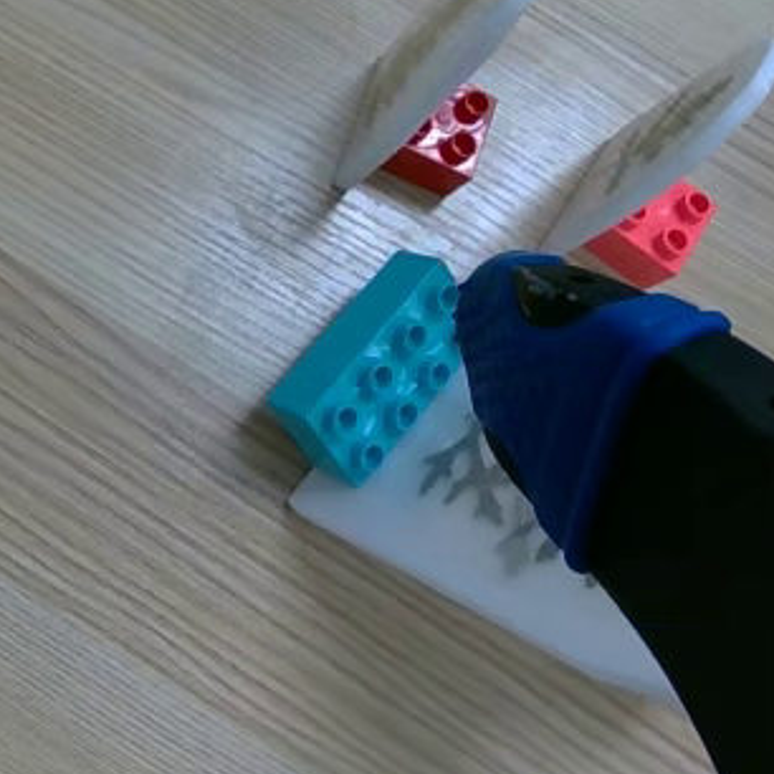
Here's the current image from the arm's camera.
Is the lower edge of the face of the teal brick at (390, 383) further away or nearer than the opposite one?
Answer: Further away
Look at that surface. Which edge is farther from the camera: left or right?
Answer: The right edge
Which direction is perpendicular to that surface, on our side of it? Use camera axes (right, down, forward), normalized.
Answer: [0.56, 0.12, -0.82]
